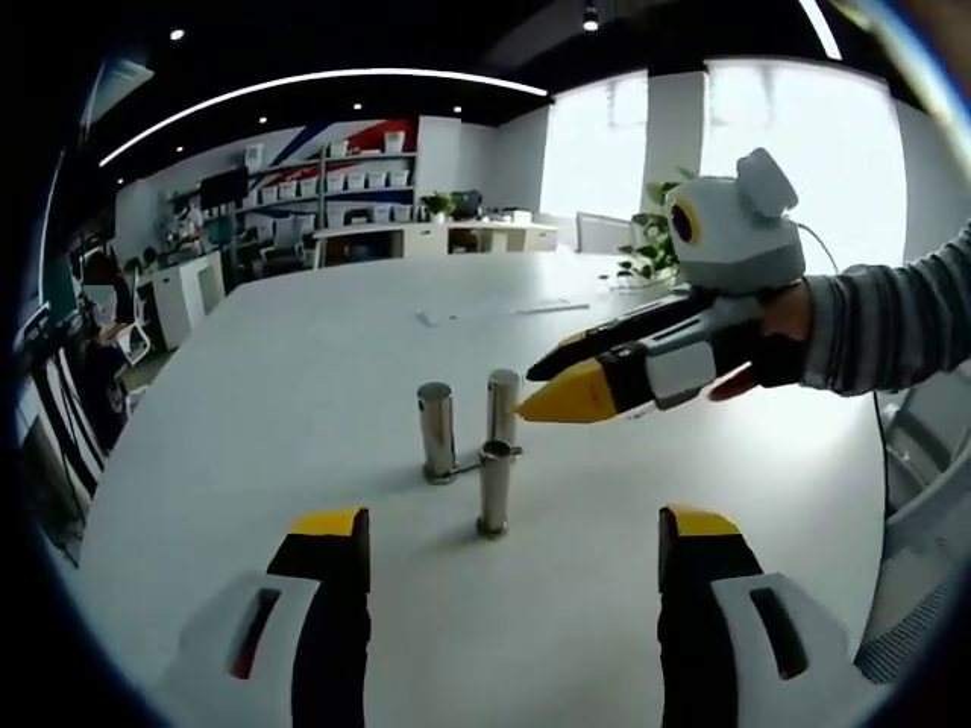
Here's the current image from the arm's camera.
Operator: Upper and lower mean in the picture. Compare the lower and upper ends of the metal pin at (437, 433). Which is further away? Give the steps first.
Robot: Ends: upper (433, 382); lower (442, 483)
Axis, lower to upper (right, down, forward): [0.02, -0.90, -0.44]
Result: The lower end.
